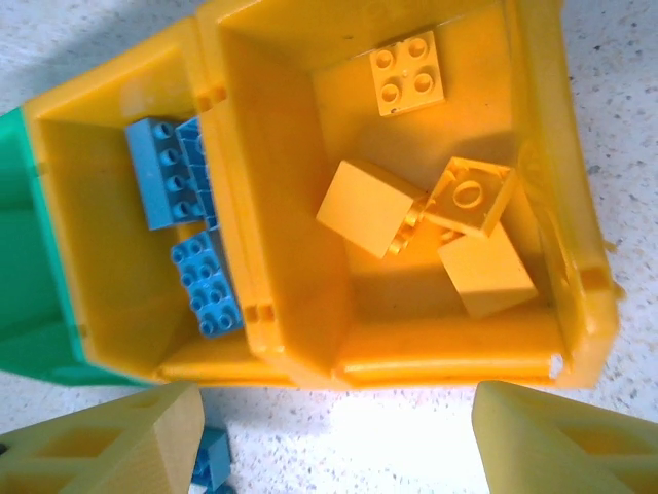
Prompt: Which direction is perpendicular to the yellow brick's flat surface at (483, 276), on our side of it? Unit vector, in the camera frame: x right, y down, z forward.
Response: [-0.40, 0.15, -0.90]

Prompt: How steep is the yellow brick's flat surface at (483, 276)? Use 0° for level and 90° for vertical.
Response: 1°.

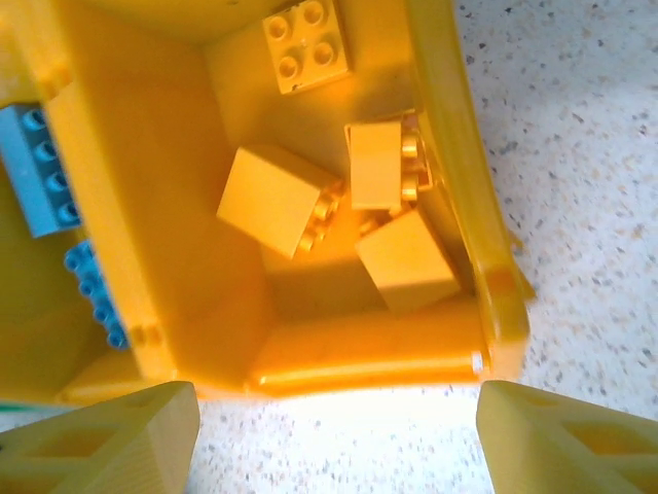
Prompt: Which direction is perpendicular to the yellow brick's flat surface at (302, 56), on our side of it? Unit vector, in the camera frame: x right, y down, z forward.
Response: [-0.28, 0.20, -0.94]

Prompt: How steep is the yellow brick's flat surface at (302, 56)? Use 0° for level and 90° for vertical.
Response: 3°.

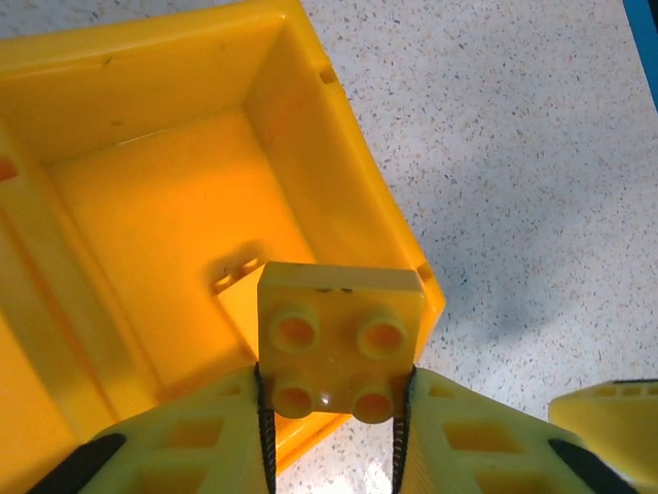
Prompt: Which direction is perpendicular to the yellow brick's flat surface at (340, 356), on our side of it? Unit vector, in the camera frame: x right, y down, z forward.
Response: [0.01, 0.26, -0.96]

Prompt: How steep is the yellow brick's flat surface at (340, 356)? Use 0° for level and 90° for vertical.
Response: 33°.

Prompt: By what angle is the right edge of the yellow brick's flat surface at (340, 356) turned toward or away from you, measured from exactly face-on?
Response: 2° away.

